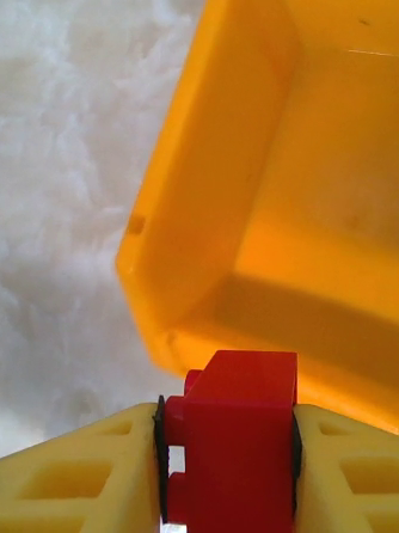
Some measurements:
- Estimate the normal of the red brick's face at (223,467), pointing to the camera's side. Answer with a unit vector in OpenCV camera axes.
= x=-0.21, y=0.12, z=-0.97
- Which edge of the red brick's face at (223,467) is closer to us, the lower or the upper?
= upper
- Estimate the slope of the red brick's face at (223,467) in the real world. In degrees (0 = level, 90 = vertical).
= 20°
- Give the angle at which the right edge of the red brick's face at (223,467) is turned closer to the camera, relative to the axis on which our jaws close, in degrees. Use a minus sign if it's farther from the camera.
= 9
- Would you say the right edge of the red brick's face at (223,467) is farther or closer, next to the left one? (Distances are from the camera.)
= closer
